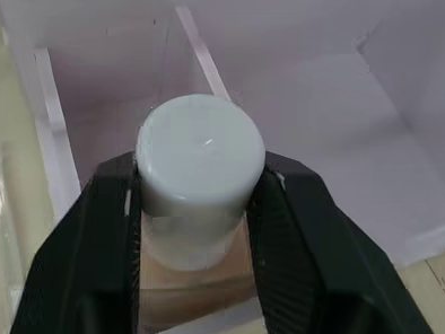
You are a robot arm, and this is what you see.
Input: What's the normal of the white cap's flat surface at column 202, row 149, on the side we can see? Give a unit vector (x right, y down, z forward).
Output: (0.08, -0.44, -0.89)
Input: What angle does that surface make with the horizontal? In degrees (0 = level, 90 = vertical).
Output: 9 degrees.
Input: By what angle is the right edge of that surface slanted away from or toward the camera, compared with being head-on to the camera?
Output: Away by 3 degrees.
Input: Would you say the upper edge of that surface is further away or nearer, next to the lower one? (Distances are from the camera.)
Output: Further away.
